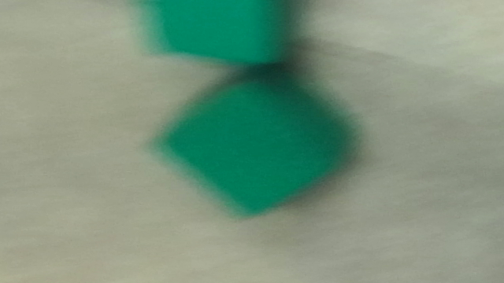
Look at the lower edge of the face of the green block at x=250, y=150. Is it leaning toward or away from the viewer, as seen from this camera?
Away from the viewer.
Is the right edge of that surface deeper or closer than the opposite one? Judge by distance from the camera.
Closer.
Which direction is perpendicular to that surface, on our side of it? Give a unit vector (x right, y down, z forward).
x=-0.29, y=0.51, z=-0.81
